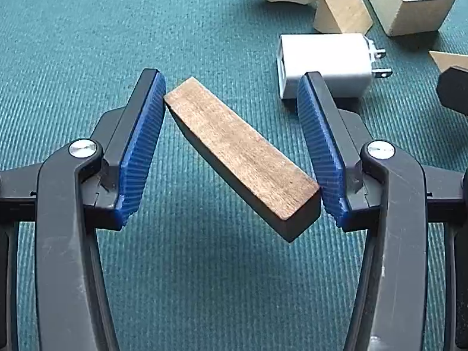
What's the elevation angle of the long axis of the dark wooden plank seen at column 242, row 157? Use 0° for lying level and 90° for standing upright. 13°.
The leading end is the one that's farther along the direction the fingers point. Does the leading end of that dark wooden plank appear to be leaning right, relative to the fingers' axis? Nope.
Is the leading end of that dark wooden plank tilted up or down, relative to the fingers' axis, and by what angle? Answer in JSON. {"direction": "up", "degrees": 11}
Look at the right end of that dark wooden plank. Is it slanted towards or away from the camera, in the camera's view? Towards.
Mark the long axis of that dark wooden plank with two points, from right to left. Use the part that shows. column 314, row 222 and column 174, row 86
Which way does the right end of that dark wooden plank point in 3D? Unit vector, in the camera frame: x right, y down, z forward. [0.61, 0.66, -0.43]
